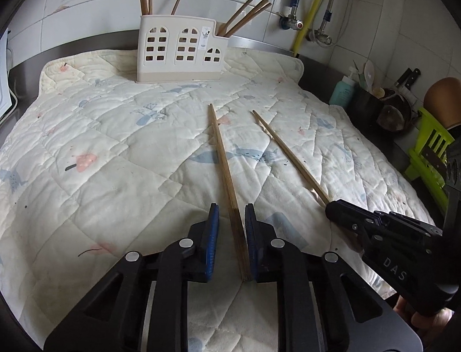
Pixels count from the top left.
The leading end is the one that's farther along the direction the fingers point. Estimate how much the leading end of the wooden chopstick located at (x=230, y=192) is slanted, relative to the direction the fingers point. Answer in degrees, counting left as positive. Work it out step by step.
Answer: Ends: upper (x=212, y=103); lower (x=249, y=280)
Axis, lower to upper (right, down, forward): (-0.17, -0.73, 0.66)
Fingers: (0.00, -0.33, 0.94)
Result: 11
